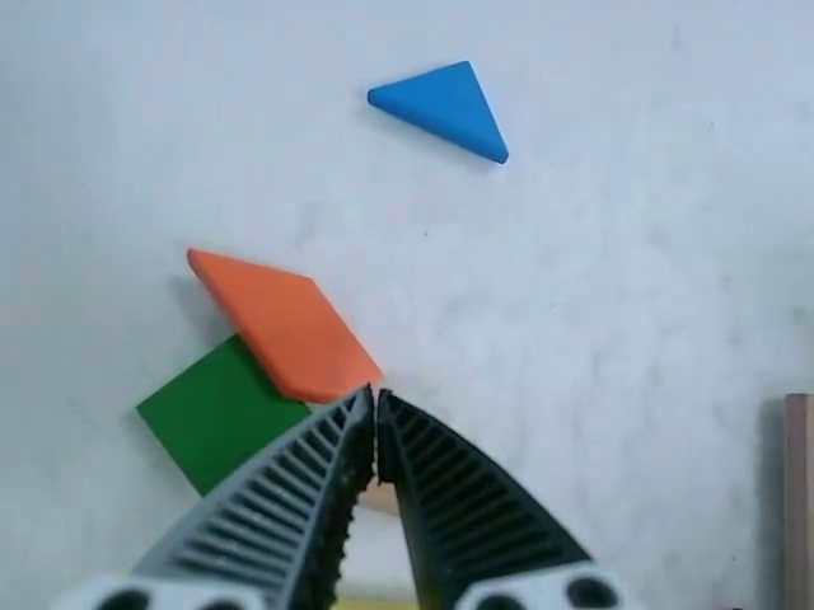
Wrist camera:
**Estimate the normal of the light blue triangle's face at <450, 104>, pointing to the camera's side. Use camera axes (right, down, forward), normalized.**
x=0.06, y=-0.12, z=-0.99

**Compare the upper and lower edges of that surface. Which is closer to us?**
the lower edge

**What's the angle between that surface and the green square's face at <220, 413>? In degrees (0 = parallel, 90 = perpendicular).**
3 degrees

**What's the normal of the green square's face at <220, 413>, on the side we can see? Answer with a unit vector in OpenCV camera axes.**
x=0.05, y=-0.17, z=-0.98

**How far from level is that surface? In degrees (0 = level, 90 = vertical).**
2 degrees

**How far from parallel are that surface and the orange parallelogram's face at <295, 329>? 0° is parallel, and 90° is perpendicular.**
24 degrees

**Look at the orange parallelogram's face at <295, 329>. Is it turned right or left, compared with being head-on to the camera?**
right

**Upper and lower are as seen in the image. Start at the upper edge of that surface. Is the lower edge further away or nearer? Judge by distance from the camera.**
nearer

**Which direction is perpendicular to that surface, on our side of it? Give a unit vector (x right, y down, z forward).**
x=0.36, y=-0.40, z=-0.84

